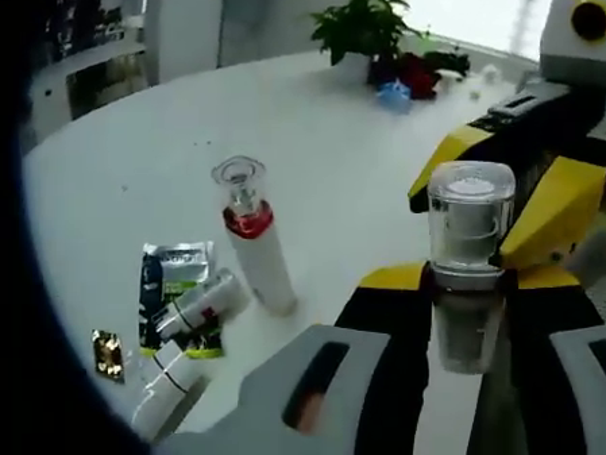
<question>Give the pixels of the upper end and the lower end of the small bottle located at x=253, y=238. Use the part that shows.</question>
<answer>x=234, y=157 and x=284, y=314</answer>
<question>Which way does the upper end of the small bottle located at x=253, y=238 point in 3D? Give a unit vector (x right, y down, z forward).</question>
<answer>x=-0.13, y=-0.79, z=-0.60</answer>
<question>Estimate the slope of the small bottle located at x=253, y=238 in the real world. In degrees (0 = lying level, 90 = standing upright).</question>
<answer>83°</answer>
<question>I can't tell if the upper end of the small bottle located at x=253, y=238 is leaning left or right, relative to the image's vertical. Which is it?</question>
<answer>left</answer>
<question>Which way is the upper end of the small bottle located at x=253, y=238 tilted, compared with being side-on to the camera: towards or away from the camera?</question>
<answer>towards</answer>
